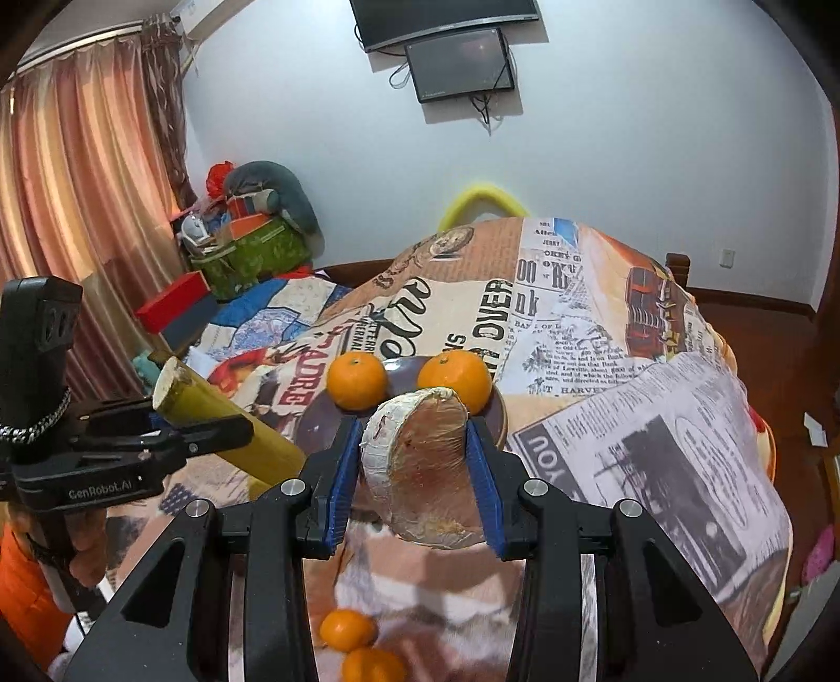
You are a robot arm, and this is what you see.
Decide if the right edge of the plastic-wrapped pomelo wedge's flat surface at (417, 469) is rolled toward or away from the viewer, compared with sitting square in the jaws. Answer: Away.
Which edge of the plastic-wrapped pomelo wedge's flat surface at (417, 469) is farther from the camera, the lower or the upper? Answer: Lower.
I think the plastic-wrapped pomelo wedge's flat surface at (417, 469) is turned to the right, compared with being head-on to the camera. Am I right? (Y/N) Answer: Y
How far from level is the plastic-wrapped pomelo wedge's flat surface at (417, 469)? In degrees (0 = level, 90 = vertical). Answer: 77°.
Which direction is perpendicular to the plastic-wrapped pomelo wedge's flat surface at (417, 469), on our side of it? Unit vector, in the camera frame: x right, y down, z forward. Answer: x=0.48, y=0.17, z=-0.86
